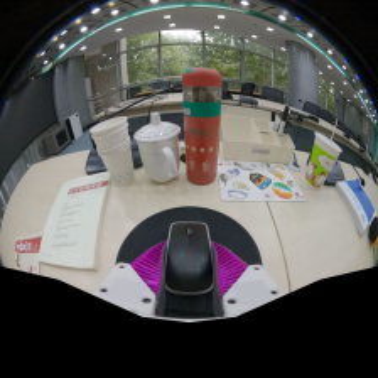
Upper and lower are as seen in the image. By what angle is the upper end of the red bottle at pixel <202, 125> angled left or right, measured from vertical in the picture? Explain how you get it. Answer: Ends: upper <201, 68>; lower <201, 184>
Result: 0 degrees.
